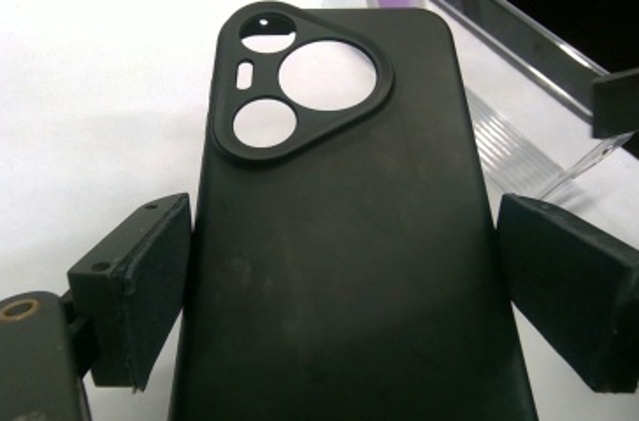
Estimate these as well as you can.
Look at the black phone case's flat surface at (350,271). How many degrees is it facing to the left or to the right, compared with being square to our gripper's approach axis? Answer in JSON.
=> {"direction": "left", "degrees": 3}
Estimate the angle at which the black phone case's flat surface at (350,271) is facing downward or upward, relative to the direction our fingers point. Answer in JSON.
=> {"direction": "up", "degrees": 39}
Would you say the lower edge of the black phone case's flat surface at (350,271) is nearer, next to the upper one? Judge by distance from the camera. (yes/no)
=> yes
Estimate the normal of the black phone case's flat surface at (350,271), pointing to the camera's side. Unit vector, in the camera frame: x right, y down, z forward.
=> [0.00, -0.36, -0.93]
